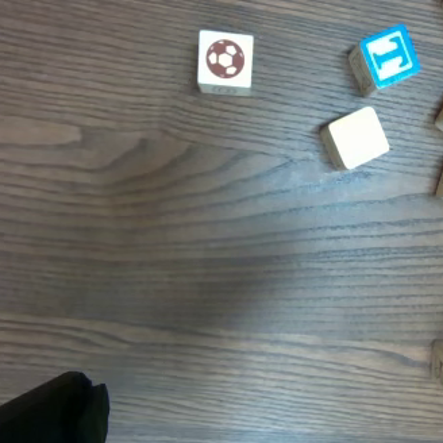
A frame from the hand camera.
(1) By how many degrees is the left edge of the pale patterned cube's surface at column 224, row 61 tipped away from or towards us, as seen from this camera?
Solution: 3 degrees away
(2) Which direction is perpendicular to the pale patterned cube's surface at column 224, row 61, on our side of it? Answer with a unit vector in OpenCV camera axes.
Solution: (-0.07, 0.08, -0.99)
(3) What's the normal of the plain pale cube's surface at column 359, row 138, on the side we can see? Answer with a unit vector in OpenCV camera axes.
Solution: (-0.06, 0.10, -0.99)
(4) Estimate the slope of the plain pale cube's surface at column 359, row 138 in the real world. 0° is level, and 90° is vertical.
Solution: 2 degrees
